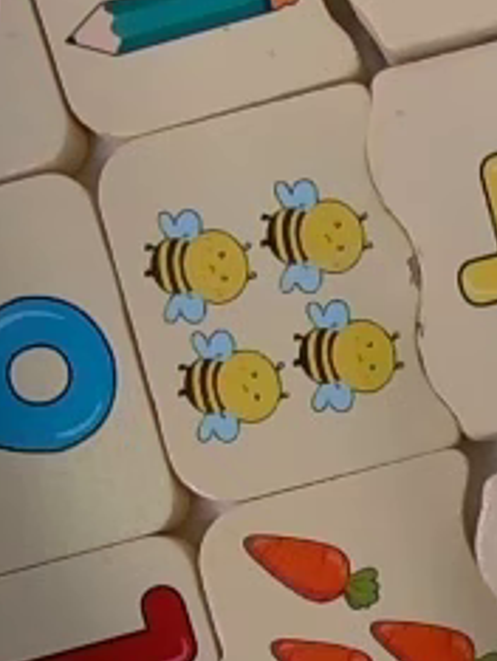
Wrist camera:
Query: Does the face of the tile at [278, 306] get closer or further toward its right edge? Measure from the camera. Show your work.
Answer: Normal (right, down, forward): x=-0.22, y=-0.14, z=-0.96
Result: closer
